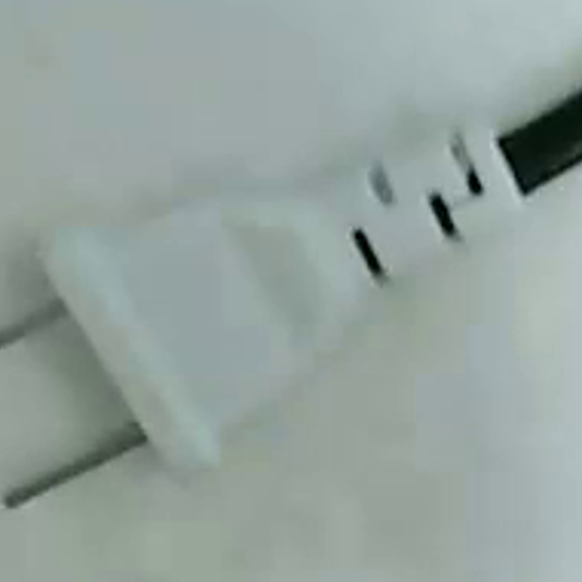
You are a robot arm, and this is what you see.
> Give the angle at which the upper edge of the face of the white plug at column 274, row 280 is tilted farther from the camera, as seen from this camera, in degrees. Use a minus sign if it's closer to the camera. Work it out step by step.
Normal (right, down, forward): x=-0.23, y=0.17, z=-0.96
Result: -10
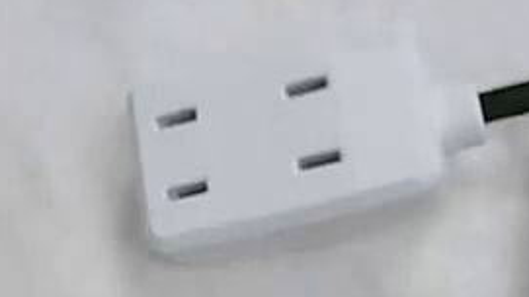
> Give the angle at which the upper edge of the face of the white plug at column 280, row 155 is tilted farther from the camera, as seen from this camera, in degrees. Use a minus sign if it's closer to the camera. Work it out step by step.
Normal (right, down, forward): x=-0.18, y=-0.24, z=-0.95
Result: 13
